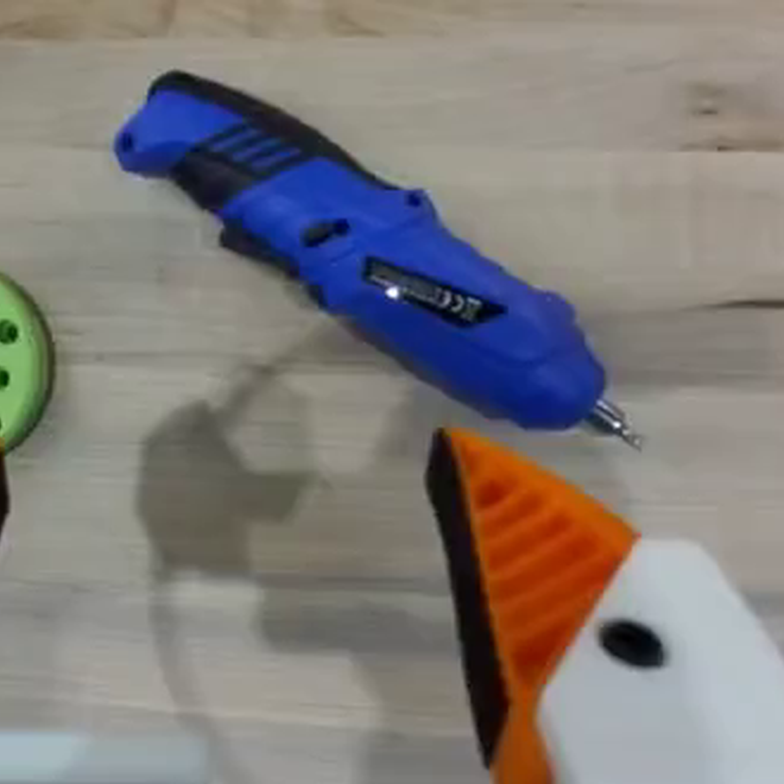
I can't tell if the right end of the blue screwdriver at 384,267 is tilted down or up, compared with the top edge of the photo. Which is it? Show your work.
Ends: right 635,450; left 144,93
Result: down
